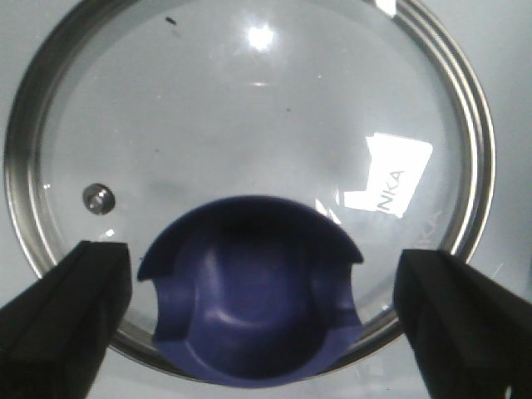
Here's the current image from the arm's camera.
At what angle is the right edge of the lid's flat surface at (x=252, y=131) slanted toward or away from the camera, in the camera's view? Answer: 1 degree away
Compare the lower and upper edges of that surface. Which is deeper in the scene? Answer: lower
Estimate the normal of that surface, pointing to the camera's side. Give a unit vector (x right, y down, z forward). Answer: (0.05, 0.43, -0.90)
